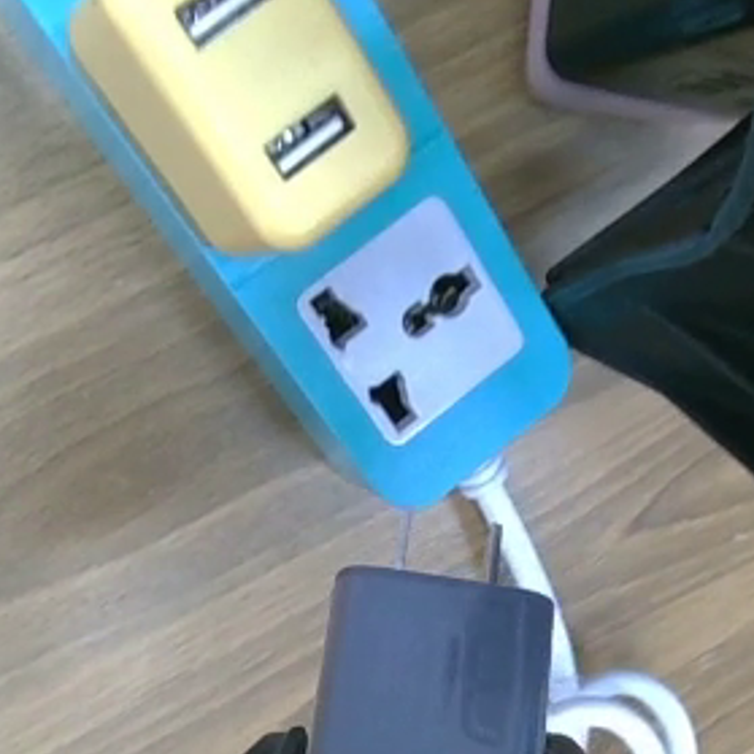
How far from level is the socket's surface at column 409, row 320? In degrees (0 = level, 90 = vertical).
3°
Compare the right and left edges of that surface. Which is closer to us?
Left
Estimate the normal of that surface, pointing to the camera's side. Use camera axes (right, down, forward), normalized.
x=0.30, y=0.18, z=-0.94
